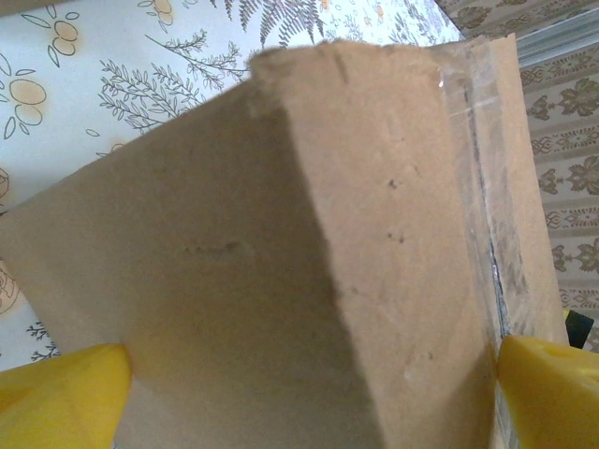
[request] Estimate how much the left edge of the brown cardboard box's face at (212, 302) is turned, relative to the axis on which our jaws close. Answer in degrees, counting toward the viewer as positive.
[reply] -31
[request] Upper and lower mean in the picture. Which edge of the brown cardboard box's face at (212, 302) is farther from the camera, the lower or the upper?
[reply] The lower edge.
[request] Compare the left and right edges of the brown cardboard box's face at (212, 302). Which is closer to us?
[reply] The right edge.
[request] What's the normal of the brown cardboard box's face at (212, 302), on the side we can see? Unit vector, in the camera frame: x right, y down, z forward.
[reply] (-0.52, 0.37, -0.77)
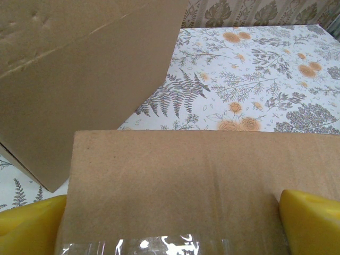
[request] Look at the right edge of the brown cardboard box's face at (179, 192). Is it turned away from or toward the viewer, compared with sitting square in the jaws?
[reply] Away from the viewer.
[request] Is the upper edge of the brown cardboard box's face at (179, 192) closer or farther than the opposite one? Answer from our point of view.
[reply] Farther.
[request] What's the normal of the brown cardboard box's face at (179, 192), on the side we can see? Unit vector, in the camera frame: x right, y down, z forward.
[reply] (0.16, -0.53, -0.83)
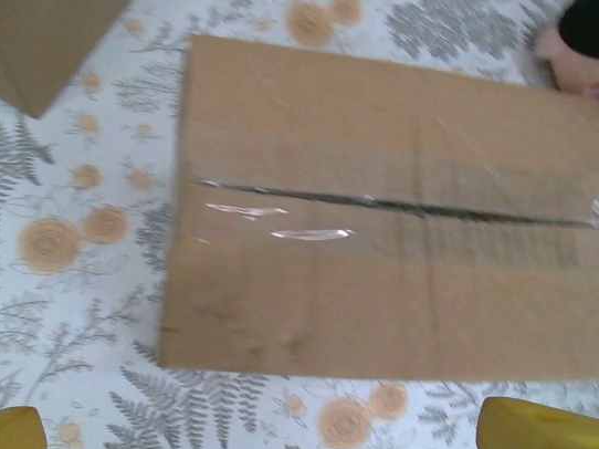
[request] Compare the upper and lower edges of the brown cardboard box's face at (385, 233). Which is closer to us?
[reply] The lower edge.
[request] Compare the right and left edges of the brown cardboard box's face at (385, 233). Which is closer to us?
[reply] The left edge.
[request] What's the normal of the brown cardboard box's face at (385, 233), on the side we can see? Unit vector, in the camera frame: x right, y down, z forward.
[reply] (0.30, -0.30, -0.90)
